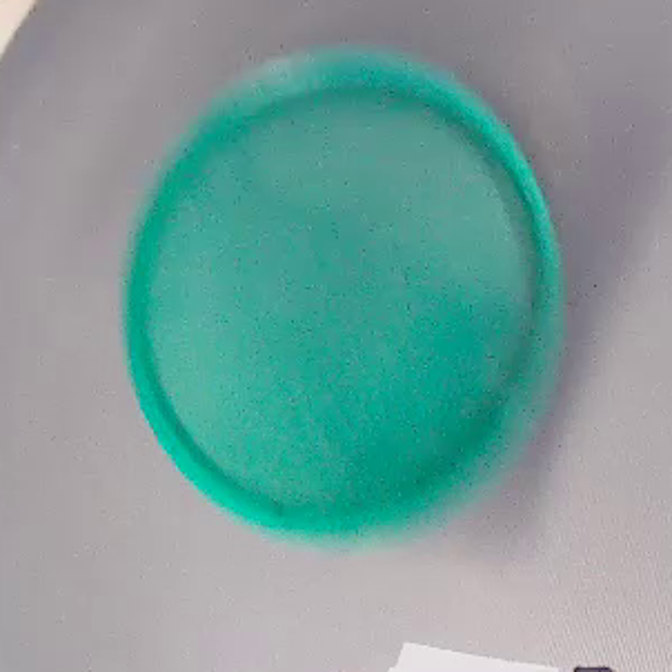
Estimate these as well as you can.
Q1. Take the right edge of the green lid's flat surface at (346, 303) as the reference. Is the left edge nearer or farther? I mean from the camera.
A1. Farther

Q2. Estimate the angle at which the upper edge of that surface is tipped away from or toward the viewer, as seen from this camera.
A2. Away by 4 deg

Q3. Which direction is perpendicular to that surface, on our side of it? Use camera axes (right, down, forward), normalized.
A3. (-0.24, -0.01, -0.97)

